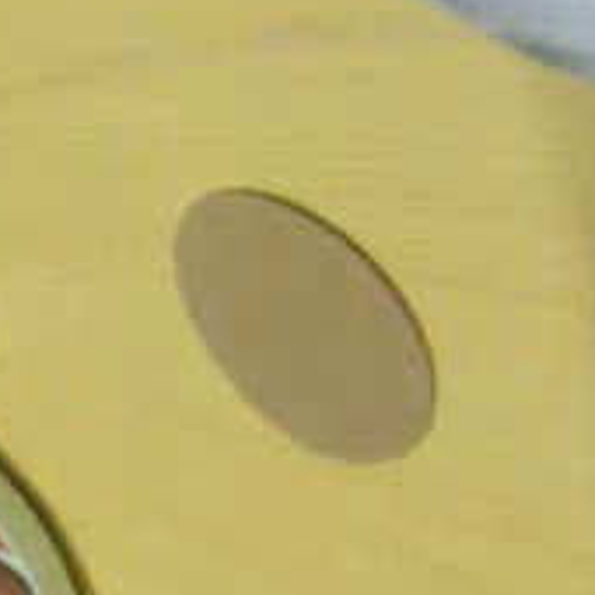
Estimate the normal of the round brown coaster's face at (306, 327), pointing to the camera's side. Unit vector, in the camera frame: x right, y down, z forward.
x=-0.69, y=0.38, z=-0.61
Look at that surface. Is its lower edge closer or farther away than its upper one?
Farther away.
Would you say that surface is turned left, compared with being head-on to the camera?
Yes.
